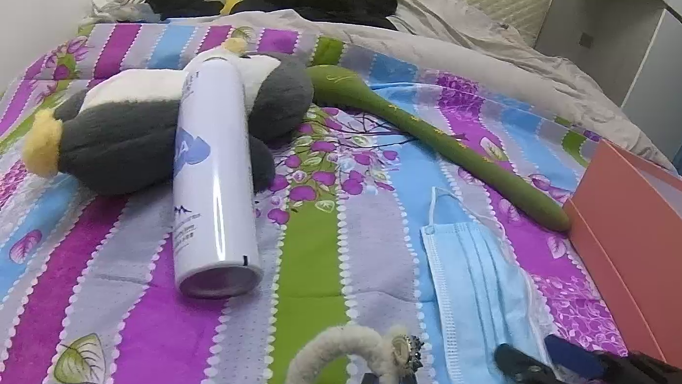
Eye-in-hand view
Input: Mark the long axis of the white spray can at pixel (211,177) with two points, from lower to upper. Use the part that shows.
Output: (218,298) and (217,57)
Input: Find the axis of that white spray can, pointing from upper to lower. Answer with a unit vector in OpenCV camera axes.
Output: [0.20, 0.82, -0.54]
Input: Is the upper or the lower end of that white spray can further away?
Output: Upper.
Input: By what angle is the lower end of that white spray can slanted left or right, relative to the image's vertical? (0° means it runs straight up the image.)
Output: 0°.
